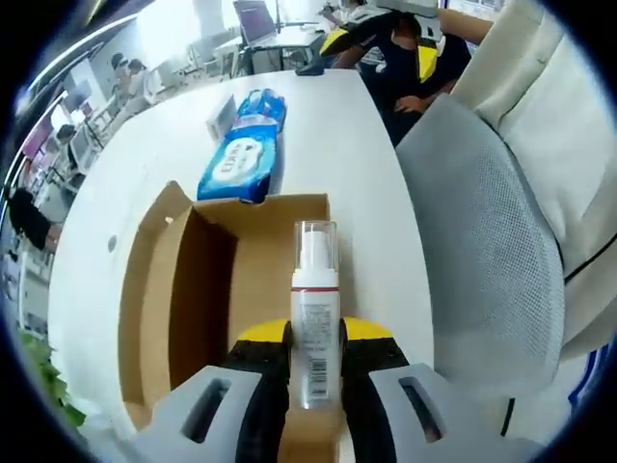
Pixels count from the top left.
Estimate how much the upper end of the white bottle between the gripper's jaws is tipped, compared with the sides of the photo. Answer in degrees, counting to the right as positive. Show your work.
Ends: upper (316, 222); lower (315, 408)
Result: 0
